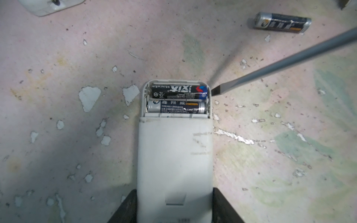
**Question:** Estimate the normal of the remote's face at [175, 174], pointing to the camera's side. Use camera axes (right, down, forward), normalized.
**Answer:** x=0.06, y=-0.16, z=-0.98

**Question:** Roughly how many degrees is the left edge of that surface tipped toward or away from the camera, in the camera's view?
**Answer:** toward the camera by 2 degrees

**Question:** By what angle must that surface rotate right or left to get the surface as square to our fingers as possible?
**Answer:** turn it left by 1 degree

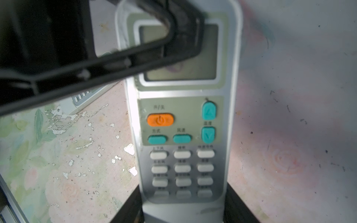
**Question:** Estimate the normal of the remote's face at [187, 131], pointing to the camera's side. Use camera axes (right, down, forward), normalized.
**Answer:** x=-0.03, y=0.22, z=-0.97

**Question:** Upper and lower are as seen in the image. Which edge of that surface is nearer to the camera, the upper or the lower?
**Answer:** the upper edge

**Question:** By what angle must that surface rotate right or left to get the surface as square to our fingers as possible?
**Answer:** turn it right by 1 degree

